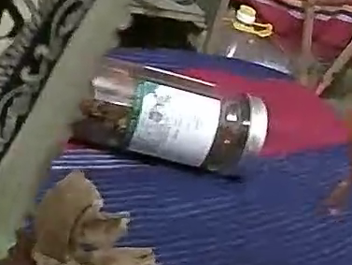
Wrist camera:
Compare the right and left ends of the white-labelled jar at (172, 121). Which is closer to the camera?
Left
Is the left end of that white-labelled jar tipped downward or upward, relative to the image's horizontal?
Up
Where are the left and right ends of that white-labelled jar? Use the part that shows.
(77, 98) and (265, 144)
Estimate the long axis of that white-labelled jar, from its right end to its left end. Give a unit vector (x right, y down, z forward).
(-0.95, -0.22, -0.22)
